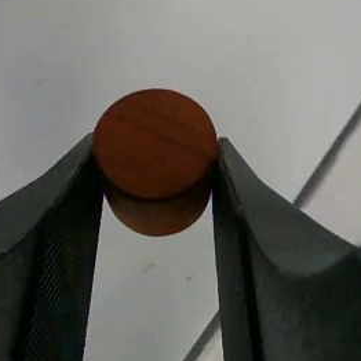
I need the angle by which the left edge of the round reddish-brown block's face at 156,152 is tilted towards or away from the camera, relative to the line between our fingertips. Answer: Towards the camera by 3 deg.
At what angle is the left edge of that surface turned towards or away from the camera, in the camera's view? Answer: Towards the camera by 1 deg.
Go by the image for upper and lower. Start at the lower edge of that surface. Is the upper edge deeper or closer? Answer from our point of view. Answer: Deeper.
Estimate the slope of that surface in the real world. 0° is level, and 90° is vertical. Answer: 43 deg.
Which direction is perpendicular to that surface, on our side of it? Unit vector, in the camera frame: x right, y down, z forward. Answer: (0.05, -0.29, -0.96)
